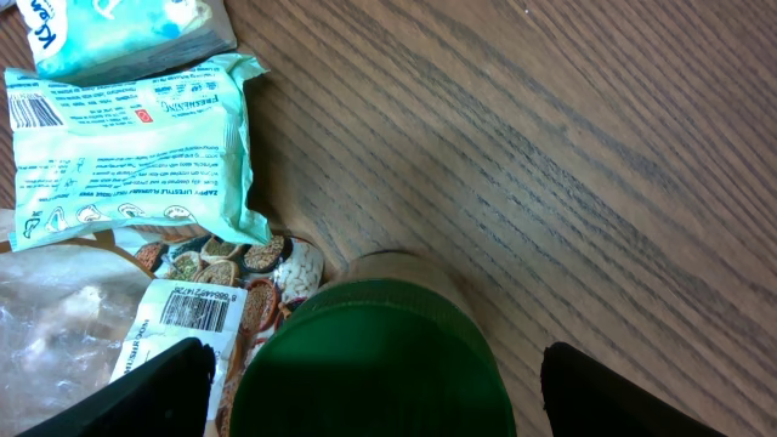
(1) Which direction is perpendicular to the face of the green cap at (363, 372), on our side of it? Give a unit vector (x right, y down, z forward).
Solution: [-0.03, 0.07, -1.00]
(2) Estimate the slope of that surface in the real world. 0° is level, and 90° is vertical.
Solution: 4°
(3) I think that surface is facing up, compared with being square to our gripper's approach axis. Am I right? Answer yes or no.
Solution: Yes
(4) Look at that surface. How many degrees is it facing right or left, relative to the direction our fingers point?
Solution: 2° left
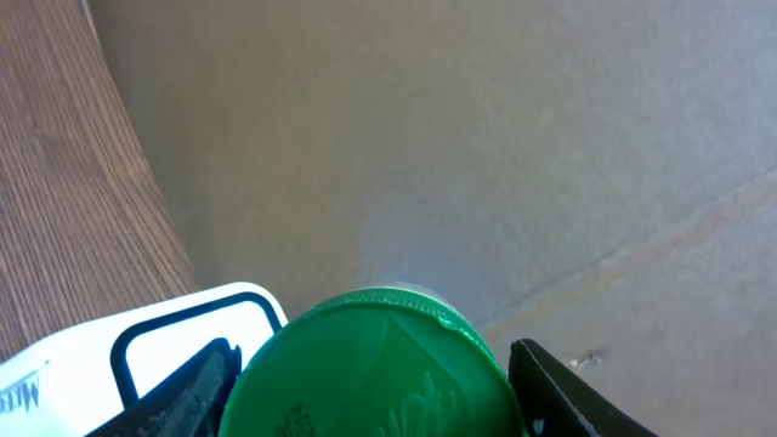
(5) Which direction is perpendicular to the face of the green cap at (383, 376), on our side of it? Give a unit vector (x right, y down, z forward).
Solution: [0.01, -0.14, -0.99]
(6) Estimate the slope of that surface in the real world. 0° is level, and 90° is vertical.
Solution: 67°
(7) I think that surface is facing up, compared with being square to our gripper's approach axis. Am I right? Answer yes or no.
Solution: Yes
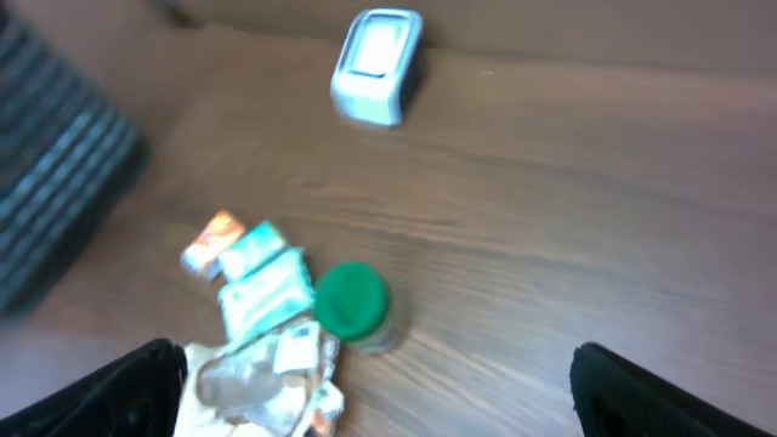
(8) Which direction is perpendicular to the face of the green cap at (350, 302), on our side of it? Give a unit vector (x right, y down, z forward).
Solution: [-0.28, -0.43, -0.86]
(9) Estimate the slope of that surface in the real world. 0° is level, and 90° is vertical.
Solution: 2°
